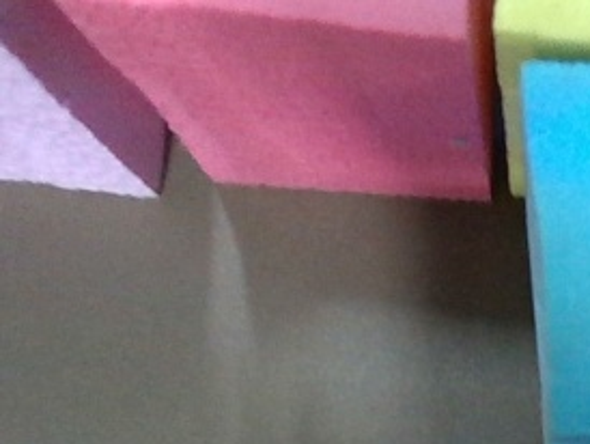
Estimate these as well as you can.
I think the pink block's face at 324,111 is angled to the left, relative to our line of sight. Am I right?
yes
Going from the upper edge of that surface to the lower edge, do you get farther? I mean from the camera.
yes
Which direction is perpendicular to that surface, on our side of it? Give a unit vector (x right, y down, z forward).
(-0.09, 0.93, -0.36)
